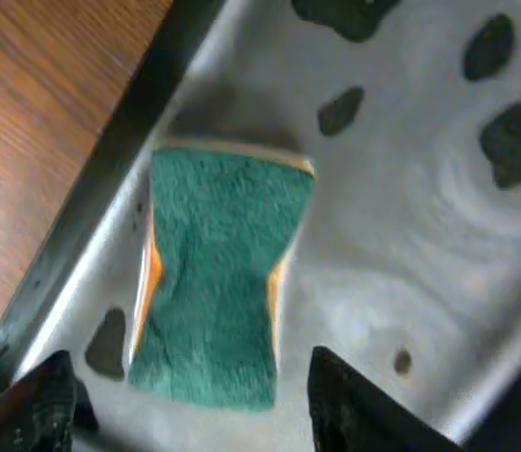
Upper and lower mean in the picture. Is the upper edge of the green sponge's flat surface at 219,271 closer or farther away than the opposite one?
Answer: Closer.
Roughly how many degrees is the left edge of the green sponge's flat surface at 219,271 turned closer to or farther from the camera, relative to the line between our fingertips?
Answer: 5 deg farther.
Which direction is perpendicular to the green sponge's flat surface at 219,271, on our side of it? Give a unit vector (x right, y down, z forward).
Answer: x=0.08, y=0.10, z=-0.99
